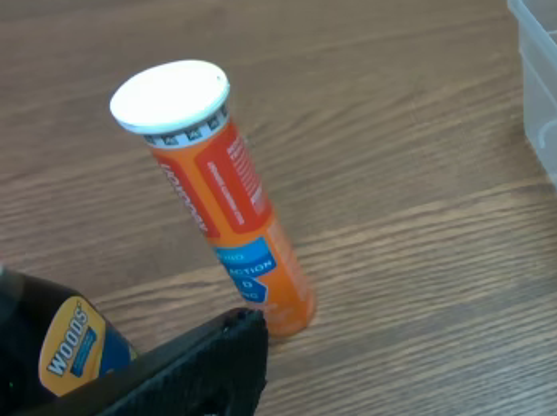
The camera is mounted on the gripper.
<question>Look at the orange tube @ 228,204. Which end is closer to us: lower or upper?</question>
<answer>upper</answer>
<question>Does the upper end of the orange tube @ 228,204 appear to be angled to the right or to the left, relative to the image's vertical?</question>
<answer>left</answer>
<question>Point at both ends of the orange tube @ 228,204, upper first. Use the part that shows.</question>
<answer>153,67 and 298,330</answer>
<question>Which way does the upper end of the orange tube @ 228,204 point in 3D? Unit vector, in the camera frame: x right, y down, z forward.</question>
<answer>x=-0.29, y=-0.67, z=-0.68</answer>
